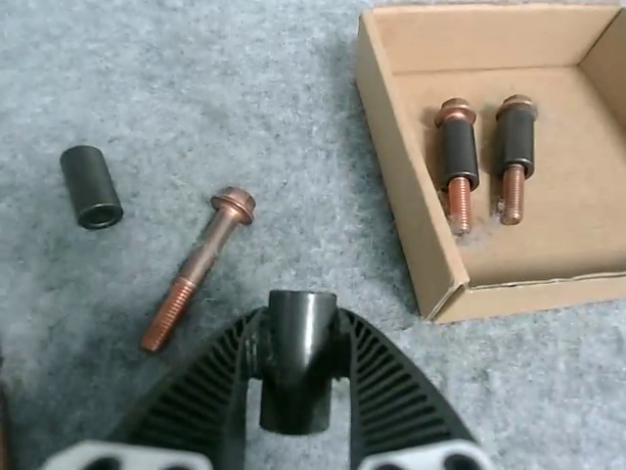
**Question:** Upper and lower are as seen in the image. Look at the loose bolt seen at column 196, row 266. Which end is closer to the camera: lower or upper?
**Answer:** Lower

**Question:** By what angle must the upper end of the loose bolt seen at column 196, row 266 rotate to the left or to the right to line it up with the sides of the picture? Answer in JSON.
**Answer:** {"turn": "left", "degrees": 30}

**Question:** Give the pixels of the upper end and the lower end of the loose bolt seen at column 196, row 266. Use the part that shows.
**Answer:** column 241, row 188 and column 147, row 350

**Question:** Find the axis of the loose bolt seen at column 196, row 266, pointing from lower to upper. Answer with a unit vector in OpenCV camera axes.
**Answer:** [0.38, -0.82, 0.43]

